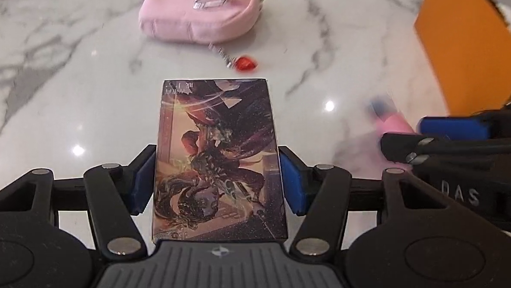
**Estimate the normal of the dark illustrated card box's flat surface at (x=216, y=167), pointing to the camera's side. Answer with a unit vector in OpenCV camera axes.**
[0.10, -0.47, -0.88]

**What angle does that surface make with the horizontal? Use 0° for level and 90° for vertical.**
6 deg

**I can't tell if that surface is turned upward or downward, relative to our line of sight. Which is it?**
up

